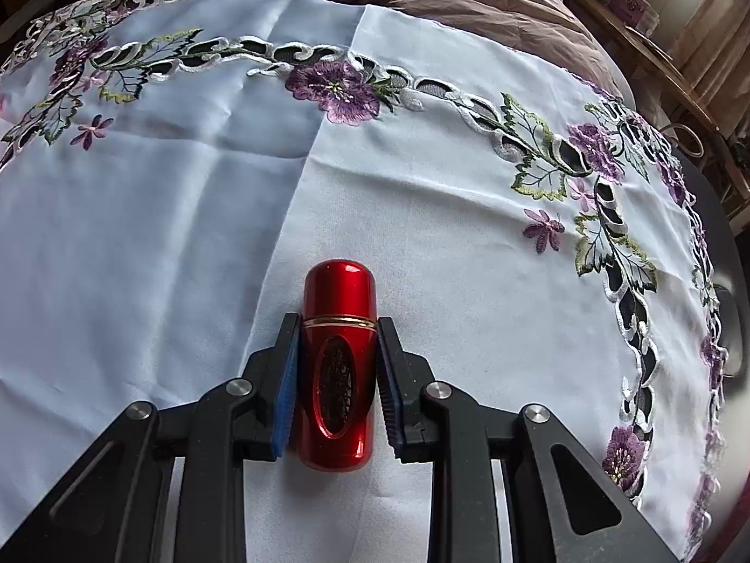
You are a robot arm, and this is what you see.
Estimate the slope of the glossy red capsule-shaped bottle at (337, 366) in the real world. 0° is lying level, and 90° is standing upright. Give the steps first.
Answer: Ends: lower (332, 470); upper (341, 259)
Axis, upper to lower (right, down, forward): (0.00, 0.97, -0.25)
Up: (0.23, -0.32, -0.92)
Result: 5°
